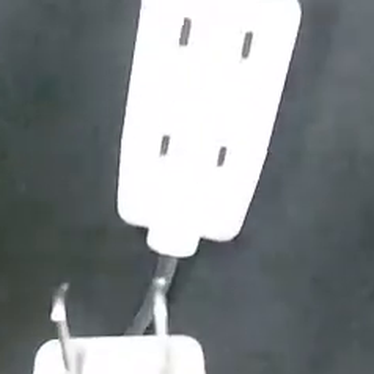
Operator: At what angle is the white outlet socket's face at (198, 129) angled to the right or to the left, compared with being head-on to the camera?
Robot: 2 degrees to the left.
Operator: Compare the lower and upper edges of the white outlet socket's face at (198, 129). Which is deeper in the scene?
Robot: The lower edge.
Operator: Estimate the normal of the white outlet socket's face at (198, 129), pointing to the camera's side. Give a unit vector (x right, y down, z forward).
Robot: x=-0.04, y=0.32, z=-0.95
